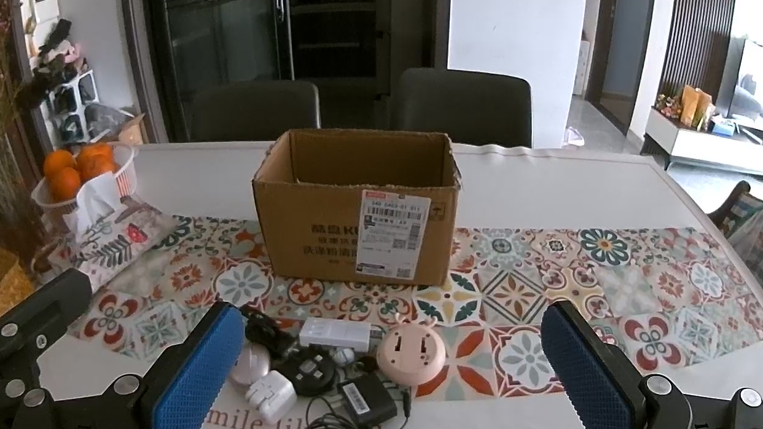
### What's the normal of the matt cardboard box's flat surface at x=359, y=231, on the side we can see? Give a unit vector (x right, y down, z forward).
(-0.09, 0.58, -0.81)

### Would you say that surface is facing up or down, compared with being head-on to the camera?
down

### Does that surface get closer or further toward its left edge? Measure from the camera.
further

